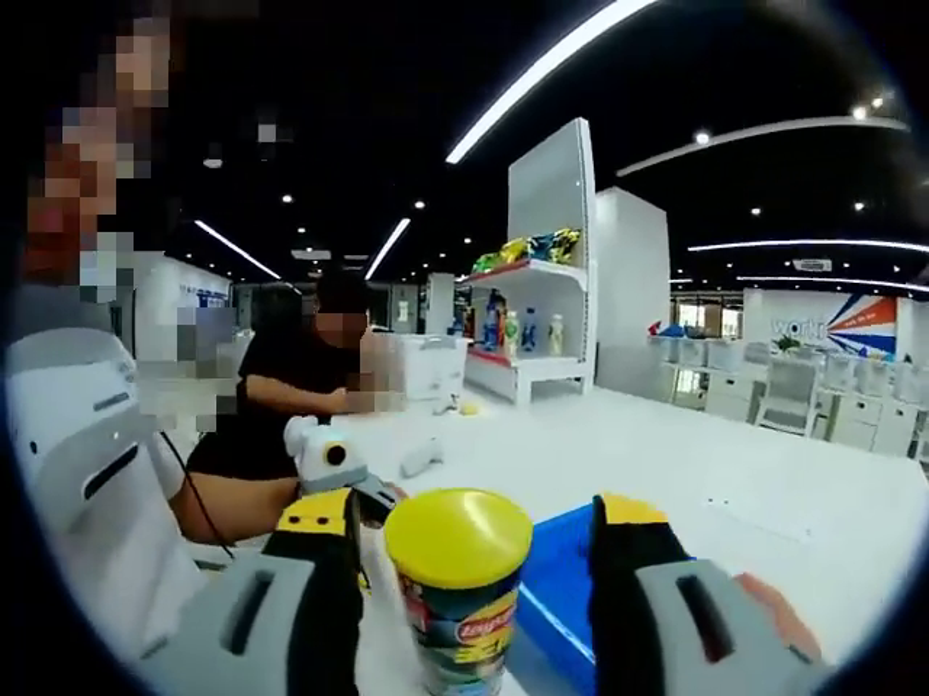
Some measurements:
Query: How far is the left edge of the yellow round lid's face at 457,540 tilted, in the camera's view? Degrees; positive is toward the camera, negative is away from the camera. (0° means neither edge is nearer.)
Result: -3
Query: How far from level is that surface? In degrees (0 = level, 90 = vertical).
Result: 6 deg
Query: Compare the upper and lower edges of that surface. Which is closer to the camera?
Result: the lower edge
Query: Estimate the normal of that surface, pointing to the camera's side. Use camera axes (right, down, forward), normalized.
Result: (-0.01, -0.98, -0.19)
